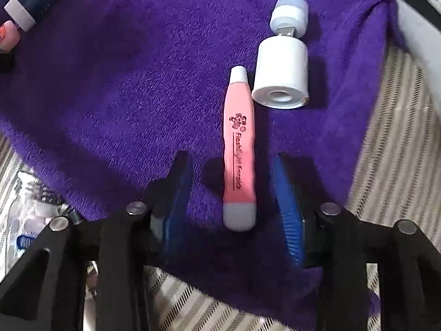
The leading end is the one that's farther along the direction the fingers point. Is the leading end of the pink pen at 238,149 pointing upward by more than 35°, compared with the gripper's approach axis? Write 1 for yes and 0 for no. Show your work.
Ends: upper 238,66; lower 238,231
Axis, lower to upper (right, down, forward): [0.02, -0.99, 0.15]
Fingers: [0.04, -0.51, 0.86]
Result: 1

